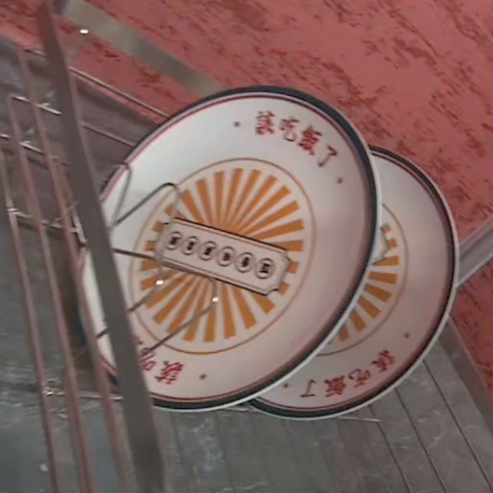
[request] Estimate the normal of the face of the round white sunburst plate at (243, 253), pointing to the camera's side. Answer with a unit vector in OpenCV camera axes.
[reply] [-0.43, -0.44, -0.79]
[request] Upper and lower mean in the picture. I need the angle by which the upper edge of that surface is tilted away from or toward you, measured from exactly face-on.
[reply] Away from me by 29 degrees
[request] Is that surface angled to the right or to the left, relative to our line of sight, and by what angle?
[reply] To the left by 29 degrees
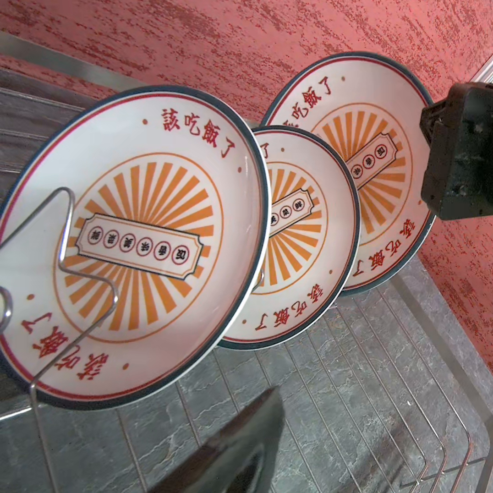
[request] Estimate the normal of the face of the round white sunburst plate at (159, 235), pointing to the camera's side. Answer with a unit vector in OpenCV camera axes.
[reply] [-0.59, -0.18, -0.79]
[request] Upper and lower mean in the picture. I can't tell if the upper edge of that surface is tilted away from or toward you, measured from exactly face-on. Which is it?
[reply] Away from me
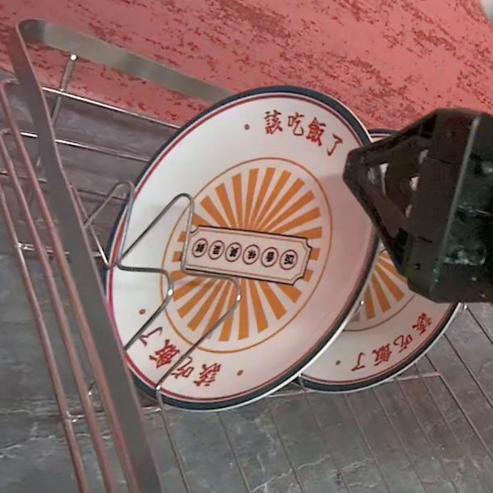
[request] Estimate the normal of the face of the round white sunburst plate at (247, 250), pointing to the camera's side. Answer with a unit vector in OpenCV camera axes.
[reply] [-0.60, -0.35, -0.72]
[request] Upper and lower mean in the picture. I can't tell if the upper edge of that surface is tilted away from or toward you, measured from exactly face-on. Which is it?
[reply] Away from me
